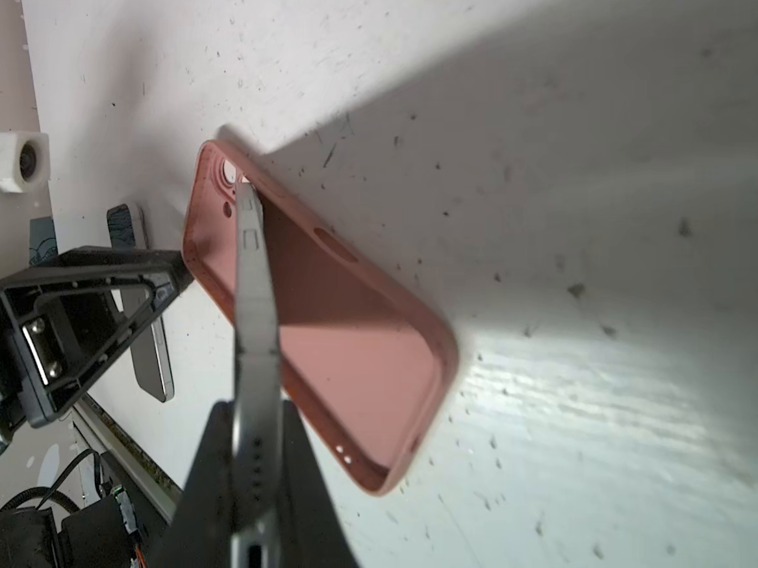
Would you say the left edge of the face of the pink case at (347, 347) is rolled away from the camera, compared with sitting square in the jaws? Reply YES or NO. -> YES
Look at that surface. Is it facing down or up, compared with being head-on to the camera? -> down
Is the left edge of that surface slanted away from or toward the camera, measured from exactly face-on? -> away
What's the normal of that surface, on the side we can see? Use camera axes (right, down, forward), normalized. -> [-0.61, 0.22, -0.76]
